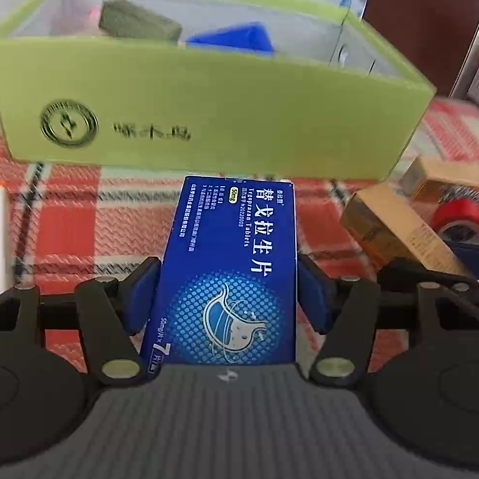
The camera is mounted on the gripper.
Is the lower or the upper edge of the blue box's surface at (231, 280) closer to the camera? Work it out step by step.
Normal (right, down, forward): (0.03, -0.63, -0.78)
Result: lower
